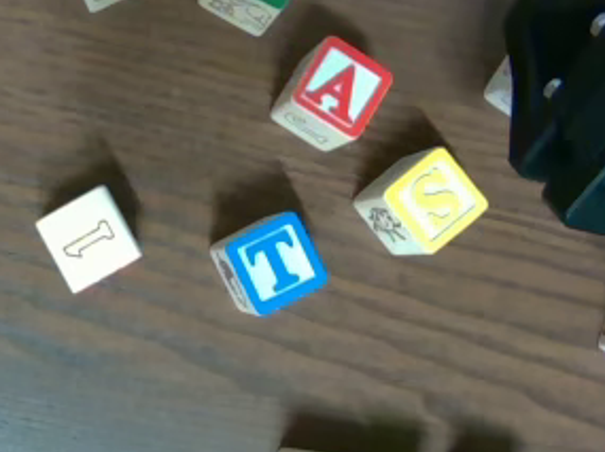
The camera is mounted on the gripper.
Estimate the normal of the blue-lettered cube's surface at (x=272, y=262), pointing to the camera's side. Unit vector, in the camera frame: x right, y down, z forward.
[0.32, -0.04, -0.95]
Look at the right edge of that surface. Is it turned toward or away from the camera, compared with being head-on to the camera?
away
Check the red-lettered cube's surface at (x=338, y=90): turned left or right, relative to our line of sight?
right
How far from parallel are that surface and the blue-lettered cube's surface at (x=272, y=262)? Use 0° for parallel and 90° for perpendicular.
2°
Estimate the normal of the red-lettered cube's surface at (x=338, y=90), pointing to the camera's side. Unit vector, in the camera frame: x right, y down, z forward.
[0.29, -0.05, -0.96]
